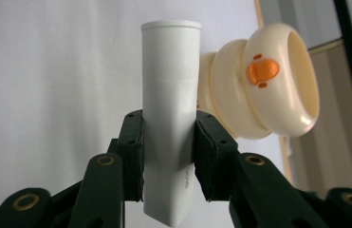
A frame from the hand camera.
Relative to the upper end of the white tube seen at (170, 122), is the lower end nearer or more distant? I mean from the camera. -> more distant
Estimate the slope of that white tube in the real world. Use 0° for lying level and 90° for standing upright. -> 18 degrees
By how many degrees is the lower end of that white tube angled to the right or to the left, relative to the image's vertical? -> 0 degrees
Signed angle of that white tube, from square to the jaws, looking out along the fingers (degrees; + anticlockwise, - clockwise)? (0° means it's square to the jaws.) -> 1
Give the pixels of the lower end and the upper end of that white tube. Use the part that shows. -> (170, 226) and (170, 20)
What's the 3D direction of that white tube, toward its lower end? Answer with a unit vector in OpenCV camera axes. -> [-0.01, 0.98, 0.21]
